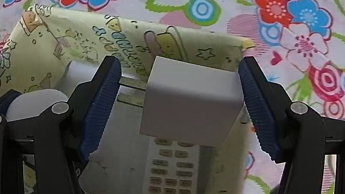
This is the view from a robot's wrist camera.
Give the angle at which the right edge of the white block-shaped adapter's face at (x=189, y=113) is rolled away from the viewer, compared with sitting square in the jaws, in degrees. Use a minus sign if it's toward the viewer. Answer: -4
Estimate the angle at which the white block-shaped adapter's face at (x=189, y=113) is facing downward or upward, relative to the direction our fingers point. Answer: Downward by 5°
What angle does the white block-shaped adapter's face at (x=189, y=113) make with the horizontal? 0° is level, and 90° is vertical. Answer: 61°
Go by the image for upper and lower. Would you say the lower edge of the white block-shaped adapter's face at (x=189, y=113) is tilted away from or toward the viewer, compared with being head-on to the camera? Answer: Away from the viewer
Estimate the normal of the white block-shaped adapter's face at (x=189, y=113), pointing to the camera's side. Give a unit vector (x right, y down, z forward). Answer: [-0.10, 0.68, -0.73]
